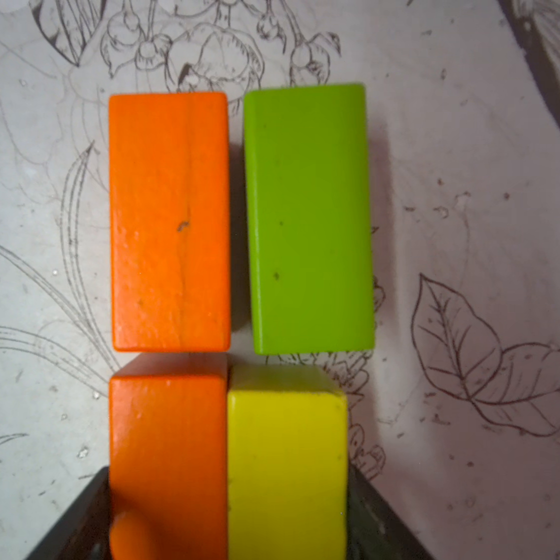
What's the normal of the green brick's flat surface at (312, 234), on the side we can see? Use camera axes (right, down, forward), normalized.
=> [0.12, -0.01, -0.99]
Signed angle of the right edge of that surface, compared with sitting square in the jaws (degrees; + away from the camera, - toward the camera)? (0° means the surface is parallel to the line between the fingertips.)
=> -2
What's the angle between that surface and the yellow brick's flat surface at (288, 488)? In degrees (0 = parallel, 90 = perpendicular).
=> 1 degree
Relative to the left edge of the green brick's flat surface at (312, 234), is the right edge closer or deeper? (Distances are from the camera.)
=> deeper
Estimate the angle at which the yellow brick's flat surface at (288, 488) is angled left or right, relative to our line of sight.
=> 7 degrees right
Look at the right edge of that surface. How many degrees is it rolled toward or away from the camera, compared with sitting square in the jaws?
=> 3 degrees toward the camera
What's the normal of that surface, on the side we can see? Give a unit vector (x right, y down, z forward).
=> [0.11, -0.01, -0.99]
